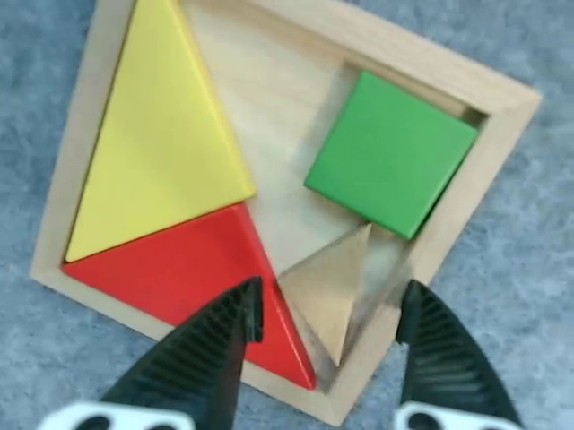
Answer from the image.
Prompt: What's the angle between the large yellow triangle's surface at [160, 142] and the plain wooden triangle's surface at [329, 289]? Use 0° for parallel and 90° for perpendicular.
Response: 3°

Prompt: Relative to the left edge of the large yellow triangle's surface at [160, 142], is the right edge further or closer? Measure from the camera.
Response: Closer

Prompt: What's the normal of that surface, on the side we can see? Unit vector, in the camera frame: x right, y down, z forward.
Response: [-0.19, 0.24, -0.95]

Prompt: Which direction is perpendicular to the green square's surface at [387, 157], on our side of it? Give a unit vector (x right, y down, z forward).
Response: [-0.17, 0.23, -0.96]

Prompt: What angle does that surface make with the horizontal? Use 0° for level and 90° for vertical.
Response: 2°

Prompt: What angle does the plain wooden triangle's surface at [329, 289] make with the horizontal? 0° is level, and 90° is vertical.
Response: 2°

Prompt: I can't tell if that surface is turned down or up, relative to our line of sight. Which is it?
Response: Down

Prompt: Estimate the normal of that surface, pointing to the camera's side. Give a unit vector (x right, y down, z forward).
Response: [-0.16, 0.28, -0.95]

